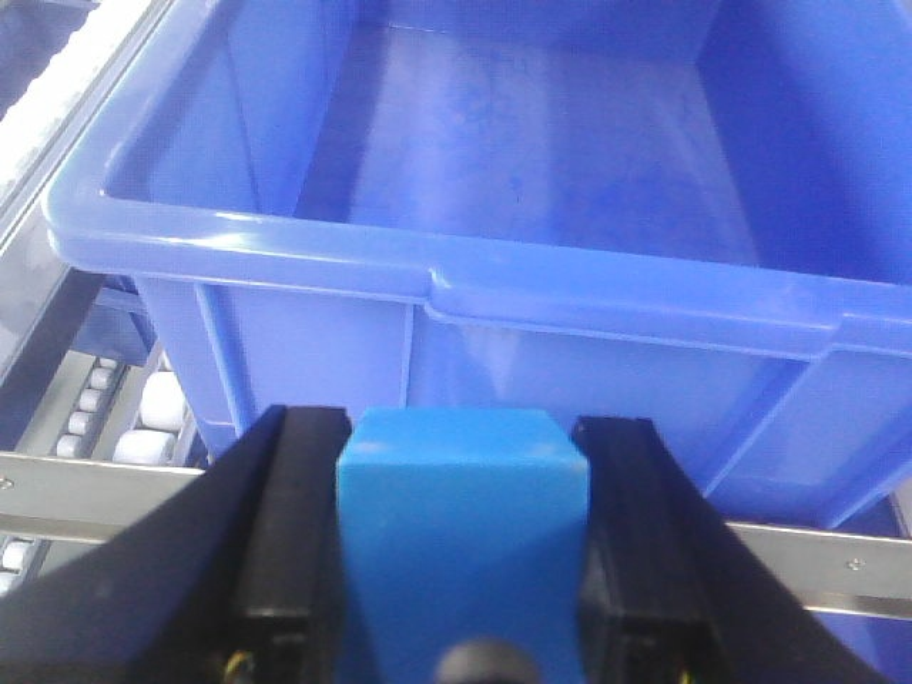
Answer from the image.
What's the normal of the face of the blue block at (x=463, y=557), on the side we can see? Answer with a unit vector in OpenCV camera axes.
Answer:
(0.02, 0.20, -0.98)
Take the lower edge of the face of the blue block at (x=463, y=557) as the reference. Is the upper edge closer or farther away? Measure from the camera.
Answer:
Closer.
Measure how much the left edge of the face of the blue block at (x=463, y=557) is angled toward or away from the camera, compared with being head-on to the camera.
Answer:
Toward by 2°.
